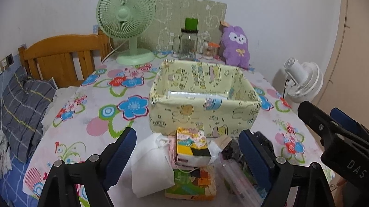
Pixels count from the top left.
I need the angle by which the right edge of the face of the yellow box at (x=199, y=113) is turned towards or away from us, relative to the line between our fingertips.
1 degree away from us
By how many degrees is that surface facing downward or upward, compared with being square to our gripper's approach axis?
19 degrees downward
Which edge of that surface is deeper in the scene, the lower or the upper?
the lower edge
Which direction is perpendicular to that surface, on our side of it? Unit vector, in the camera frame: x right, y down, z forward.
[0.02, 0.64, -0.77]
